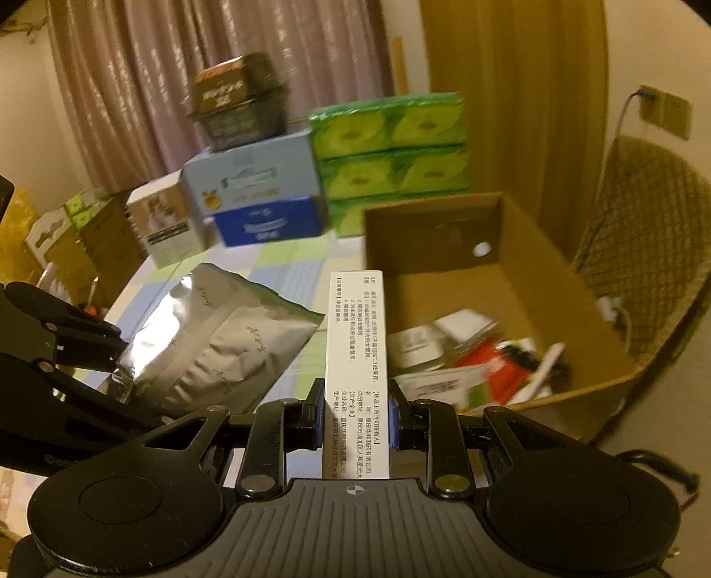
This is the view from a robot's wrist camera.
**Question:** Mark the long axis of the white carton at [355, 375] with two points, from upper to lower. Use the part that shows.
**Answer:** [357, 270] and [354, 479]

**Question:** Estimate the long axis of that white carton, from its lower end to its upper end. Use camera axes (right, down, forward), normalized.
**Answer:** x=0.01, y=-0.81, z=0.59

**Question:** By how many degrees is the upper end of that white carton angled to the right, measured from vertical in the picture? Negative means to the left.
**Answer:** 1

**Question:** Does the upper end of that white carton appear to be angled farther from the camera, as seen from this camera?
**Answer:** yes

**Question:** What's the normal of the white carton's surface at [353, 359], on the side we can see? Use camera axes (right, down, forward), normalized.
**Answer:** x=-0.04, y=-0.60, z=-0.80

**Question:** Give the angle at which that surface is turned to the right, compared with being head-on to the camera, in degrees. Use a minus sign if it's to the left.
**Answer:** -3

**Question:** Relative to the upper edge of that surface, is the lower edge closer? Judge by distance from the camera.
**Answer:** yes

